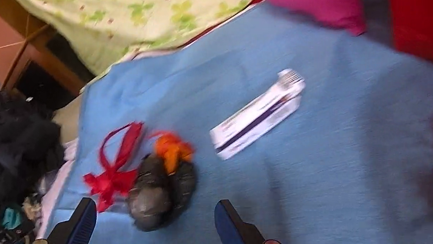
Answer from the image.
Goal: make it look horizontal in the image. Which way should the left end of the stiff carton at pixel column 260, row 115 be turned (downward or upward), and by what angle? turn it 39° up
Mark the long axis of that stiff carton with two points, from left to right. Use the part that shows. column 214, row 151 and column 304, row 79
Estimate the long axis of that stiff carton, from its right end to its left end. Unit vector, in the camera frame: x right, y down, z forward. (-0.76, 0.60, 0.22)
